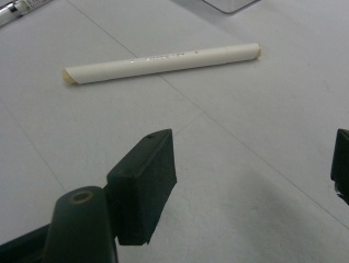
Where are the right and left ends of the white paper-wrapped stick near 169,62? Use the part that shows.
259,50 and 63,77
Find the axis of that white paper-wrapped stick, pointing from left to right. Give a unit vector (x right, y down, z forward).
[0.98, -0.18, -0.07]
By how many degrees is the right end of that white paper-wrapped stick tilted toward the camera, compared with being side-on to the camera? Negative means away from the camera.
3
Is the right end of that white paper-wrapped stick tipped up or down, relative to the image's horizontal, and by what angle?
up by 8 degrees
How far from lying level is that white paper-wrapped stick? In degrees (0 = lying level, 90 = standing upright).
1 degree
